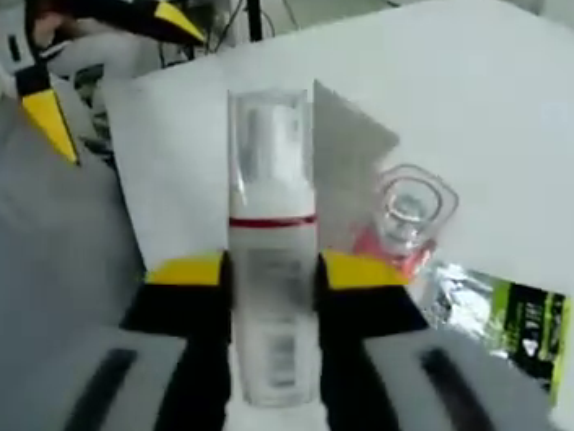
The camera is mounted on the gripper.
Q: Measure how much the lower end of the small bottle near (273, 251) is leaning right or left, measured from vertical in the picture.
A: Right by 3°.
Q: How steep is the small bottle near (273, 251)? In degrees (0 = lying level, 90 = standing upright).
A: 49°.
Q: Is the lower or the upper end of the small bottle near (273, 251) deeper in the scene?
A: Lower.
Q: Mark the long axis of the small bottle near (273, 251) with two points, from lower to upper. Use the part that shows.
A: (282, 406) and (266, 91)
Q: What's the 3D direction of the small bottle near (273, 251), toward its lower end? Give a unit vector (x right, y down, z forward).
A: [0.04, 0.98, 0.20]
